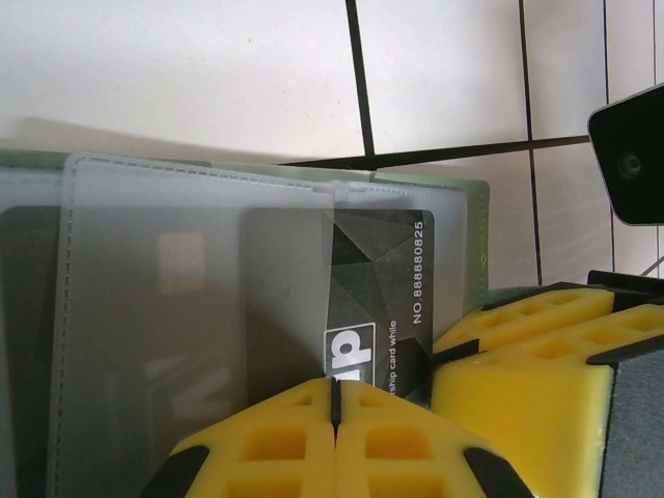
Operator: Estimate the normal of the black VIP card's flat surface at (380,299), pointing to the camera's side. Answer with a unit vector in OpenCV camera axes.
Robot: [0.60, 0.02, -0.80]
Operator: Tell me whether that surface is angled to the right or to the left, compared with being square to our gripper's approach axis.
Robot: To the right.
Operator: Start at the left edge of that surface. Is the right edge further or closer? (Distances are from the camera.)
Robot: Further.
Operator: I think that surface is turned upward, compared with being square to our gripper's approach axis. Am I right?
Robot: Yes.
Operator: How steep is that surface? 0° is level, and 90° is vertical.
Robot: 3°.
